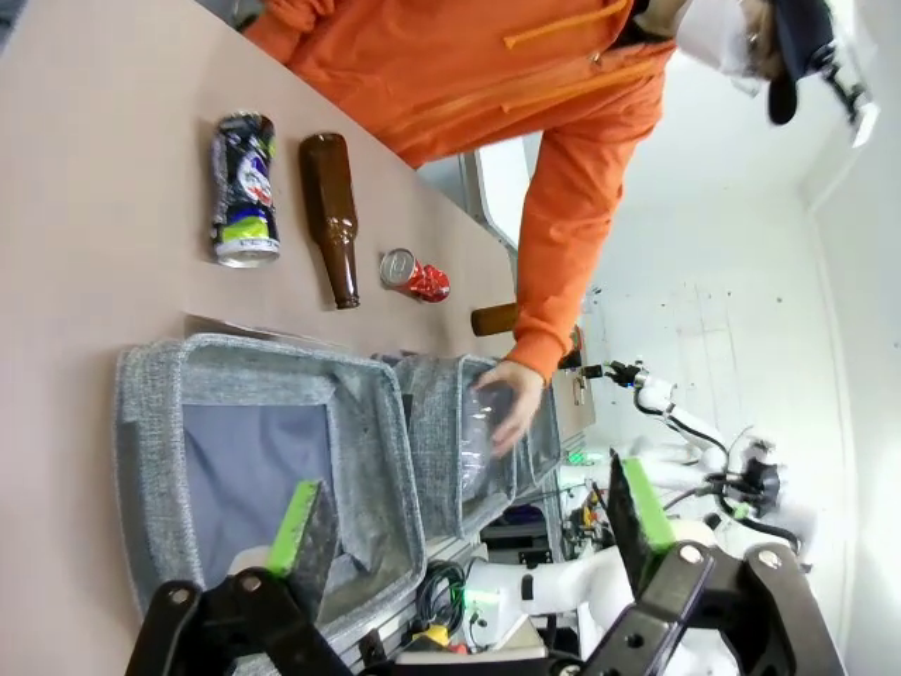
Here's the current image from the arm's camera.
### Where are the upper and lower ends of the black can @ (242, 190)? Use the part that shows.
(244, 113) and (244, 267)

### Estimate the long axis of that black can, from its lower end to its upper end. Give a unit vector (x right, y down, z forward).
[-0.11, -0.99, 0.05]

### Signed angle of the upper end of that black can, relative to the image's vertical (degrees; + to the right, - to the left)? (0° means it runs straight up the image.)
0

